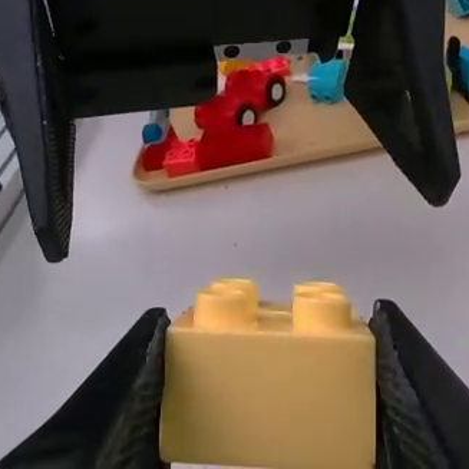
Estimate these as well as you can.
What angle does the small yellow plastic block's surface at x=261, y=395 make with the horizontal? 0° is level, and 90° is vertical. 49°
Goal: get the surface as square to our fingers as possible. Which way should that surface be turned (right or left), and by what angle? turn it 1° right
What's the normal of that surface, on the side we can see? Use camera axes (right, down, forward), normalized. [-0.09, 0.02, -1.00]
